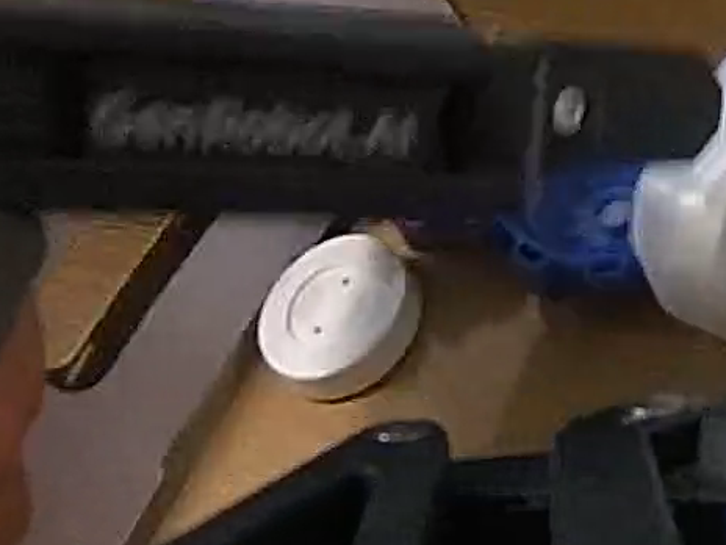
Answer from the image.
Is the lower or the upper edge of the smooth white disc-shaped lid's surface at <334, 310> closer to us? lower
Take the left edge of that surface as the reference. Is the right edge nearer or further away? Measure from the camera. nearer
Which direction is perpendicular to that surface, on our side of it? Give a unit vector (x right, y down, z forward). [-0.47, -0.56, -0.68]
